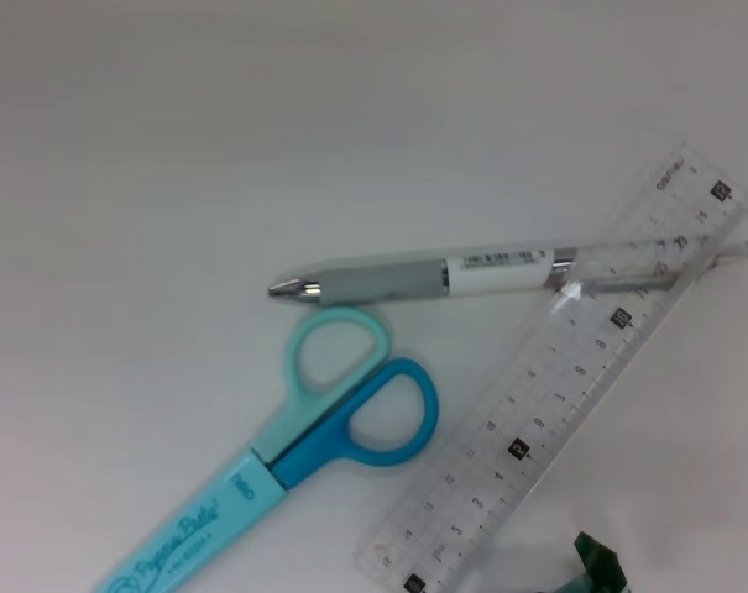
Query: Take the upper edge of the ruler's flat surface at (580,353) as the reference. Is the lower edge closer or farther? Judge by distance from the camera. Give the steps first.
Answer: Normal (right, down, forward): x=0.02, y=-0.22, z=-0.98
Result: Closer
